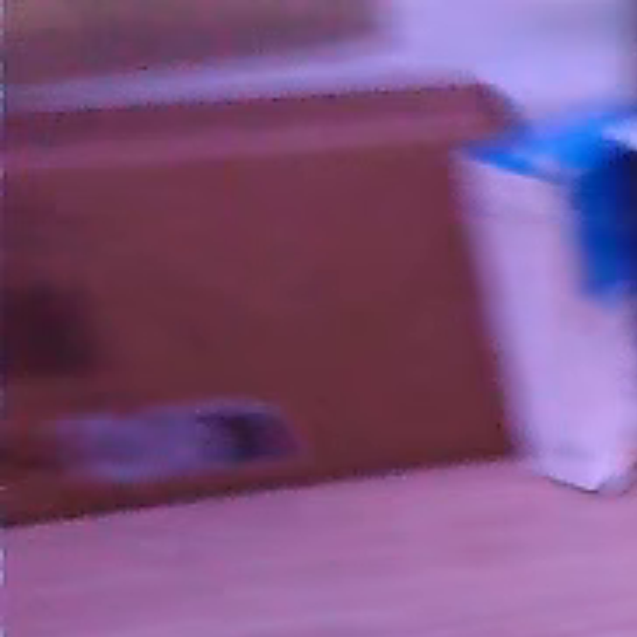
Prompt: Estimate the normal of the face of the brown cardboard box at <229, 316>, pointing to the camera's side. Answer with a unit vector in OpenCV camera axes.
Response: [0.00, 0.35, -0.94]

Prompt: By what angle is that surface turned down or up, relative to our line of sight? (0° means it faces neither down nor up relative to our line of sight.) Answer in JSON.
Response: {"direction": "down", "degrees": 21}

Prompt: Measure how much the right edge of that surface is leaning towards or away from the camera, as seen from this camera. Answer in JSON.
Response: {"direction": "towards", "degrees": 2}

